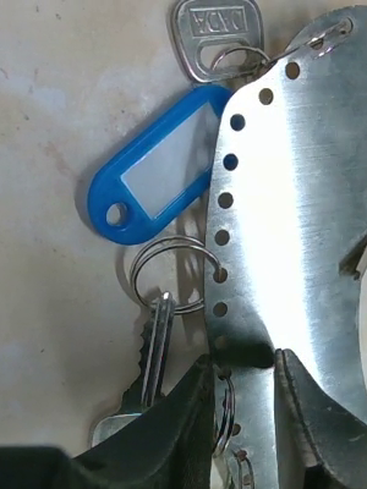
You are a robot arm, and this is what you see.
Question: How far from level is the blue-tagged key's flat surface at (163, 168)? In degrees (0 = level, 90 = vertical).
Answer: 3°

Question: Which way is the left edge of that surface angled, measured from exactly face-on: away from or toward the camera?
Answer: toward the camera

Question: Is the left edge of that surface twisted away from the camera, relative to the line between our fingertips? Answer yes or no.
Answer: no

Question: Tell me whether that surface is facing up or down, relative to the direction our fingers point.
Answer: up

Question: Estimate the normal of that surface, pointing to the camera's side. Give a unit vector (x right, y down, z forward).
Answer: x=0.34, y=0.13, z=-0.93

